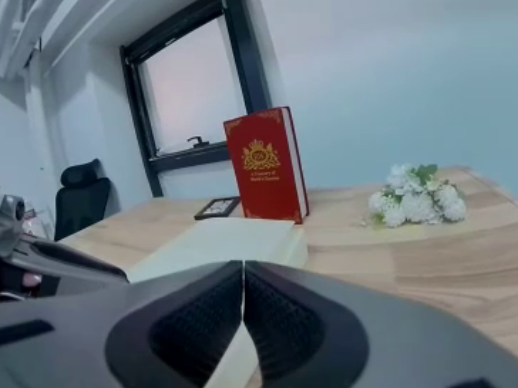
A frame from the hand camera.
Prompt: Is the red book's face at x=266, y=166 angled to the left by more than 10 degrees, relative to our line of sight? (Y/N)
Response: Y

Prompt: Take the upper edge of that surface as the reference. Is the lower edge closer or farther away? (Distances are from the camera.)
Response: farther away

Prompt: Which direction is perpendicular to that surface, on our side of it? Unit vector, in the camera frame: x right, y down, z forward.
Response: (-0.55, 0.35, -0.76)

